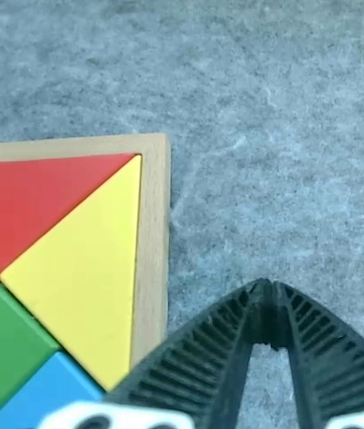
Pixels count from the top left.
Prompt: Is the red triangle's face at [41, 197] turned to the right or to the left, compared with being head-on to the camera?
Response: left

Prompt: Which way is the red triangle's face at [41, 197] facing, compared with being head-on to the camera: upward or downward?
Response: up

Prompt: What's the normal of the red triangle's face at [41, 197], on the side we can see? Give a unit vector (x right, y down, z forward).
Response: x=-0.21, y=-0.38, z=-0.90

